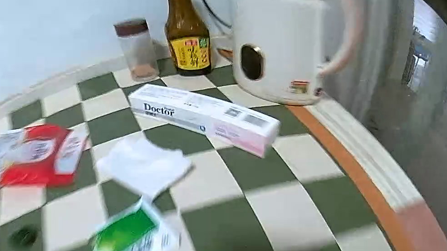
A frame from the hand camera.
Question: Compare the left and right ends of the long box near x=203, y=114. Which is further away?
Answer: the left end

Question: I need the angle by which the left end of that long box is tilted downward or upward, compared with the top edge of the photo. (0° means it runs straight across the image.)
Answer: 19 degrees upward

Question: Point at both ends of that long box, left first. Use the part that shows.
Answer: x=129, y=94 and x=274, y=143

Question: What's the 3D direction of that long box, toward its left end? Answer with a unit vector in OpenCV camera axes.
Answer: (-0.87, -0.32, 0.38)

